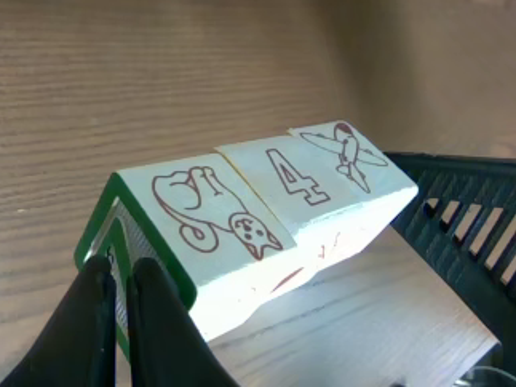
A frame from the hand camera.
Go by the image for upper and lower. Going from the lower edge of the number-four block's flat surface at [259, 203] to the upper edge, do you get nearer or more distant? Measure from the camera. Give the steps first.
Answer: Normal (right, down, forward): (0.47, -0.66, -0.58)
Result: more distant
